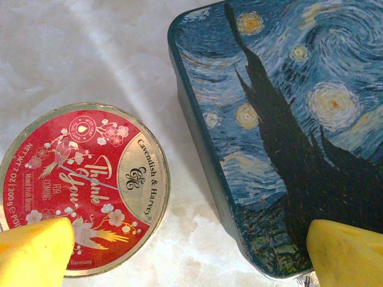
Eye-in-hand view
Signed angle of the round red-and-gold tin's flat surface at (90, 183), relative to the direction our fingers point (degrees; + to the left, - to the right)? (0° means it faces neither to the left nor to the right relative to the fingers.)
-1
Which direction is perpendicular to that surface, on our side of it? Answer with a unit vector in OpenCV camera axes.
x=0.03, y=-0.21, z=-0.98
